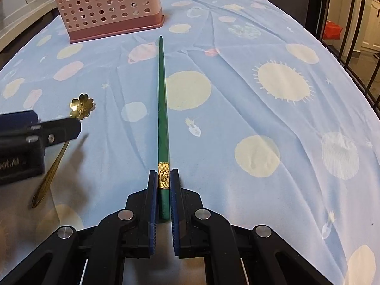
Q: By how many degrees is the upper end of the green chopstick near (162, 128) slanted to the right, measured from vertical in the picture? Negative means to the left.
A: -1
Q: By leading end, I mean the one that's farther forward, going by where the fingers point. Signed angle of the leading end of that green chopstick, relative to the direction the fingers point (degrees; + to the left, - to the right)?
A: 2
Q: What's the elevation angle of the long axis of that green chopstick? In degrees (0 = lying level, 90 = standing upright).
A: 1 degree
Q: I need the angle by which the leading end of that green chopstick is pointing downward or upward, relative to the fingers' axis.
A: up by 35 degrees
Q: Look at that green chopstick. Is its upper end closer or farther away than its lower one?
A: farther away
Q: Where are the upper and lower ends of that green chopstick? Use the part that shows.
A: (160, 36) and (165, 221)
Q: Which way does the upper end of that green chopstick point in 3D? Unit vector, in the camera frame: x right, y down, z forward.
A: [-0.10, -0.81, 0.58]
